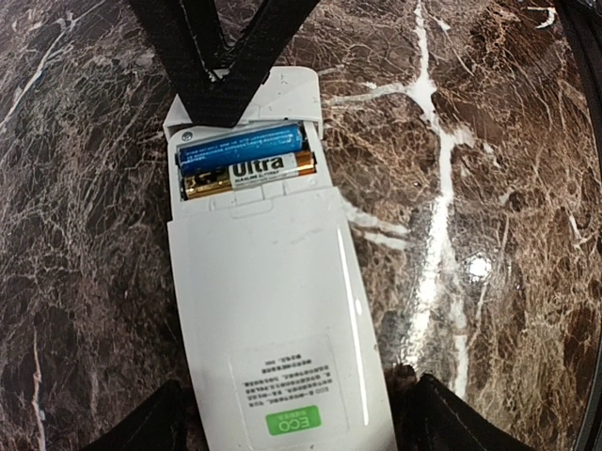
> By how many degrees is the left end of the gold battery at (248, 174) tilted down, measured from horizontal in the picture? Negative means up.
12
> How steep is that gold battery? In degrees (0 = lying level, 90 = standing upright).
0 deg
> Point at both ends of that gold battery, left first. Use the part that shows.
(181, 189) and (314, 160)
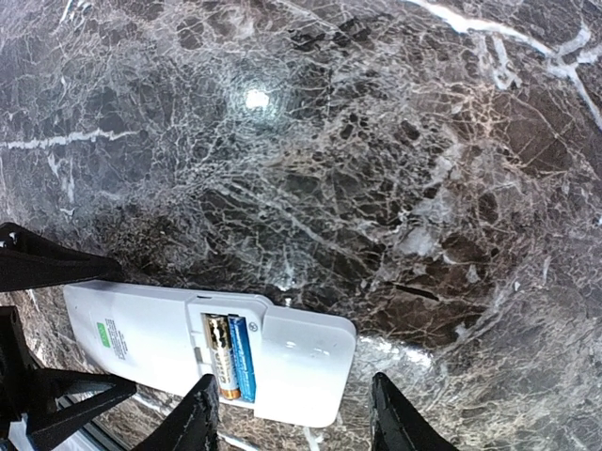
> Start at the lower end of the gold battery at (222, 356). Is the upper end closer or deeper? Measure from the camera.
closer
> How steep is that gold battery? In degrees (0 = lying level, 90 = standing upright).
0 deg
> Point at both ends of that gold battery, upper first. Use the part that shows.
(215, 313) and (231, 399)
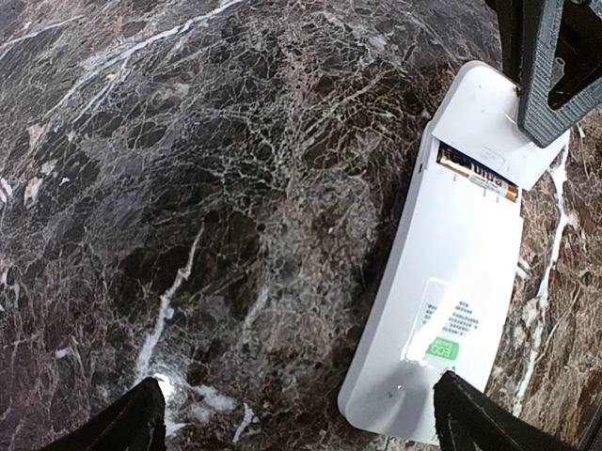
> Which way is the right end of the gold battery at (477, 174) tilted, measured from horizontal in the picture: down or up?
down
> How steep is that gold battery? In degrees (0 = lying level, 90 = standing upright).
0 deg
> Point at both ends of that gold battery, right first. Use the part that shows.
(517, 197) and (436, 152)
